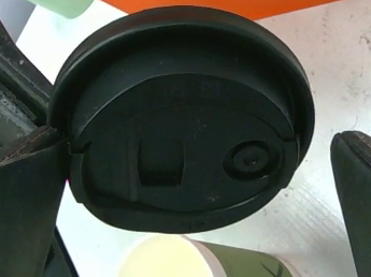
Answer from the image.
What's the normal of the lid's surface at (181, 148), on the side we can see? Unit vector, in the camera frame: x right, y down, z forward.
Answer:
(0.04, 0.62, -0.78)
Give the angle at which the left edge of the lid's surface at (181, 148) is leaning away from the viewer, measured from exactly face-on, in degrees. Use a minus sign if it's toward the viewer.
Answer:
-2
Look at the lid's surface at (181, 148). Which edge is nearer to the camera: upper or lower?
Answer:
upper
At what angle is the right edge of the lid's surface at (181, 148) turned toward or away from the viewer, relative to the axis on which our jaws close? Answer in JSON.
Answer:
{"direction": "away", "degrees": 4}
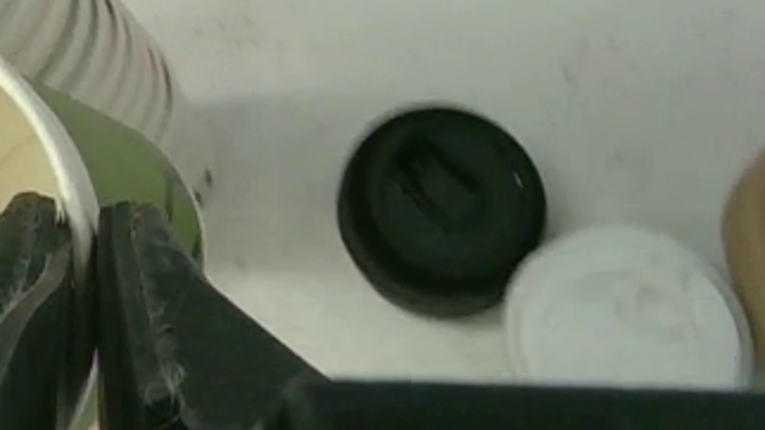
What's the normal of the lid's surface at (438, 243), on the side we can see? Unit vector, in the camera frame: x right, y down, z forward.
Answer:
(0.12, -0.19, -0.97)
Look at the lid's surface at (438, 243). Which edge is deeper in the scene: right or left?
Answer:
right
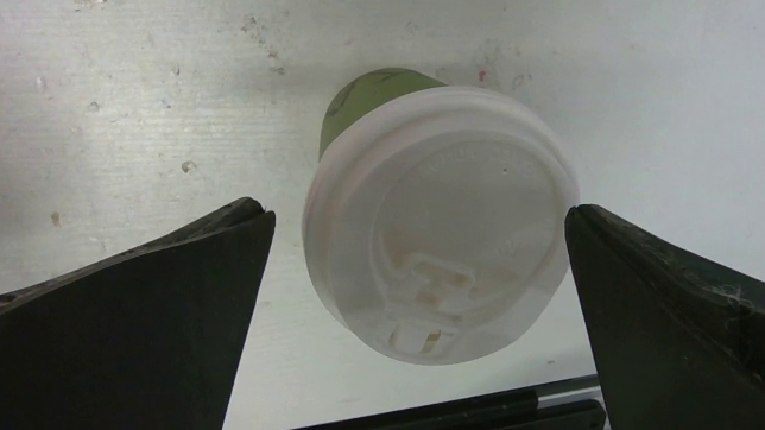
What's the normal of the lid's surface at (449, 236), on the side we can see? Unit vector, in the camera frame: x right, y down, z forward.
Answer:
(0.18, 0.43, -0.88)
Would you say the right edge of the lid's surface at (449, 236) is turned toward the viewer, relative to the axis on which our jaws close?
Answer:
no
